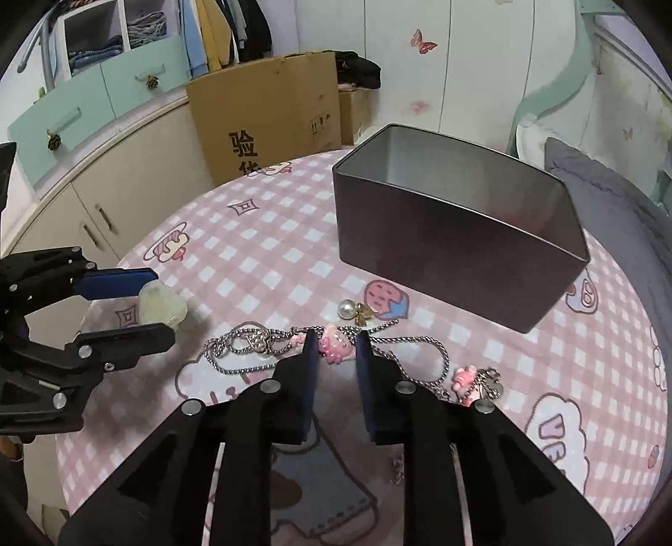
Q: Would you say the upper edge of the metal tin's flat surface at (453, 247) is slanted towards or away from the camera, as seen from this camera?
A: Towards the camera
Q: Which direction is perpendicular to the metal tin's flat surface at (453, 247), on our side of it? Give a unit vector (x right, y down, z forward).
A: (-0.49, 0.69, -0.53)
